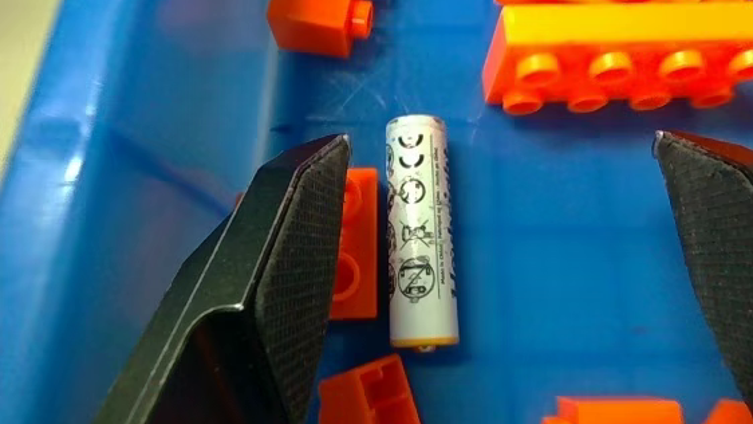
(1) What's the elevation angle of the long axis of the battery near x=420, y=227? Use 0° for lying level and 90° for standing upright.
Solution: 3°
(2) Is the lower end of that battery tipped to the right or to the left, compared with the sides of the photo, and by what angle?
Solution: 2° right
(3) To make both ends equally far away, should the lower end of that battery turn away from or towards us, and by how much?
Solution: Turn it 8° away from us
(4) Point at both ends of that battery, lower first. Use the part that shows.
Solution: x=423, y=349 and x=416, y=114
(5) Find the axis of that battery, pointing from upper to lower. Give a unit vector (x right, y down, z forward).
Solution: x=0.01, y=0.99, z=-0.17
